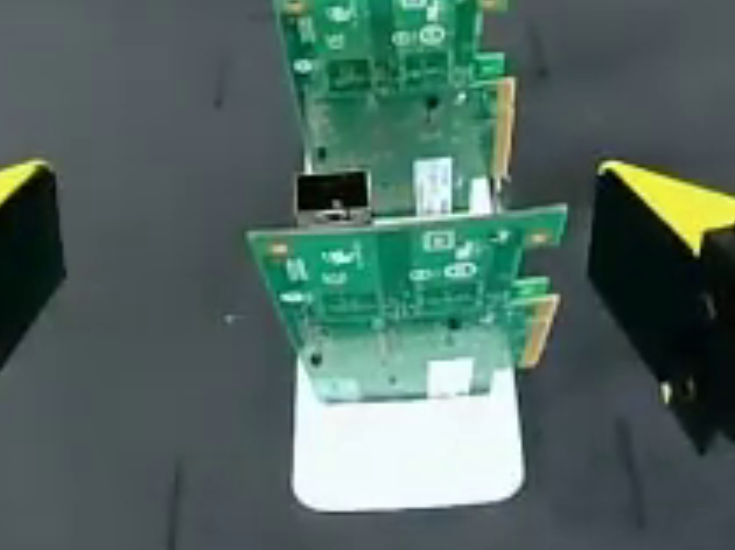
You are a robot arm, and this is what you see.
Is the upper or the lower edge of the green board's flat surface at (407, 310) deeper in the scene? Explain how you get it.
Normal (right, down, forward): [0.01, 0.89, -0.46]
Result: the lower edge
